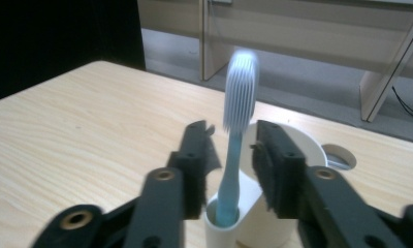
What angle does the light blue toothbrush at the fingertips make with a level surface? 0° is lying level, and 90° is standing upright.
73 deg
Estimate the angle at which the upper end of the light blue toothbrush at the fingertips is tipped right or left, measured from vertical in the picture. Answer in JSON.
{"direction": "right", "degrees": 6}
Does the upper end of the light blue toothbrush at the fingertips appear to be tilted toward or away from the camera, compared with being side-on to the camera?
Toward
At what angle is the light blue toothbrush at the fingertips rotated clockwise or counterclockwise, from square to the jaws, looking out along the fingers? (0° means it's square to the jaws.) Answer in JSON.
{"direction": "clockwise", "degrees": 3}
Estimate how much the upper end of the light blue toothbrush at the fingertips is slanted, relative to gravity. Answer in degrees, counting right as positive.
0
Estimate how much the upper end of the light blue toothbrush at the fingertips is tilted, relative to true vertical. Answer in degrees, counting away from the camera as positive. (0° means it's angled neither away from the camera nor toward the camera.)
17
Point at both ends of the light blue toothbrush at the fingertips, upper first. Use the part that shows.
(245, 50) and (225, 227)
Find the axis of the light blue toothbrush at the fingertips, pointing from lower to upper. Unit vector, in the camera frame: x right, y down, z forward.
[0.06, -0.93, -0.36]
